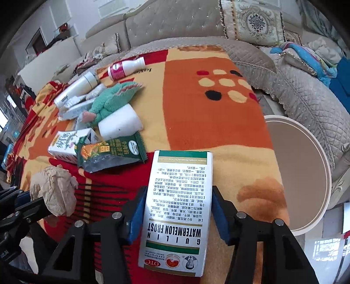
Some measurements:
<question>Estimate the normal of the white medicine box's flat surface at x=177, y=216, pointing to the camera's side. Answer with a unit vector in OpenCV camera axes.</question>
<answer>[-0.18, -0.50, -0.85]</answer>
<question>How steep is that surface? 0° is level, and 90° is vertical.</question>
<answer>6°</answer>
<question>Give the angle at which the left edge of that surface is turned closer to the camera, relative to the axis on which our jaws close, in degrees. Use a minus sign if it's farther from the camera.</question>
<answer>-10</answer>
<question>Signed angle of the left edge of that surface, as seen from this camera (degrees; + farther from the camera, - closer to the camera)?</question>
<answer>9</answer>
